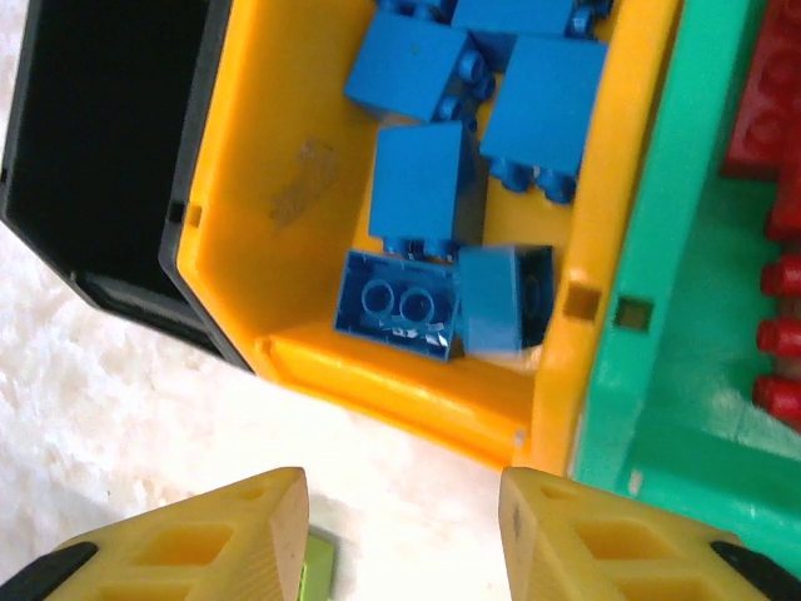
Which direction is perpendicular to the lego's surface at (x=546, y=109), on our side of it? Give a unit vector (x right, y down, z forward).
(-0.47, -0.05, -0.88)
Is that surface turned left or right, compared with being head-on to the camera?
left
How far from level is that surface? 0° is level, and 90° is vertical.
1°
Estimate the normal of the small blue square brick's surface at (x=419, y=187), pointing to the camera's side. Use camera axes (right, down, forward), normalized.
(-0.46, -0.05, -0.89)
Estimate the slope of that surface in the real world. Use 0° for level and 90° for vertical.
2°
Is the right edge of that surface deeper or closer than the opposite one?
closer
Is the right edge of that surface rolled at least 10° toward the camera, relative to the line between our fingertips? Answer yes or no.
yes
